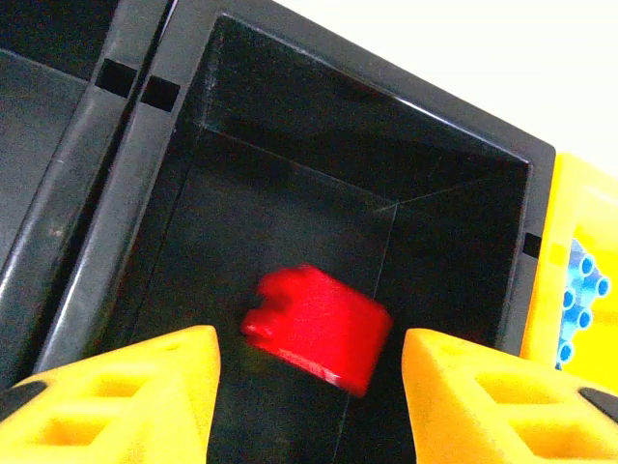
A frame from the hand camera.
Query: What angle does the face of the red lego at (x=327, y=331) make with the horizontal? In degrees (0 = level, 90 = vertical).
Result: 3°
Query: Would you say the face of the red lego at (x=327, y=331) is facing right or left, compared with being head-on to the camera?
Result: right
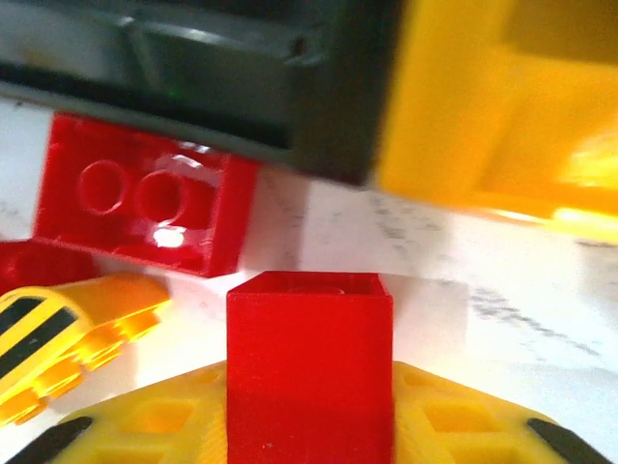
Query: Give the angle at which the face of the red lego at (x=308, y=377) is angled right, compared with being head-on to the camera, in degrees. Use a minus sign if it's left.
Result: -4
